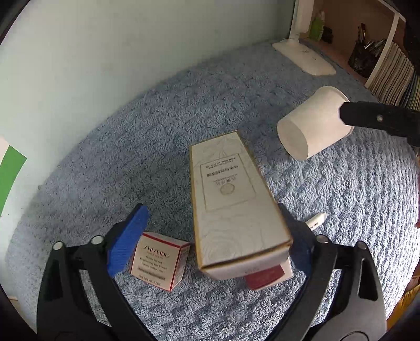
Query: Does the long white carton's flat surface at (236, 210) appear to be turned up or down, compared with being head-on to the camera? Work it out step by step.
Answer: Normal (right, down, forward): [-0.26, -0.71, -0.65]
Result: up
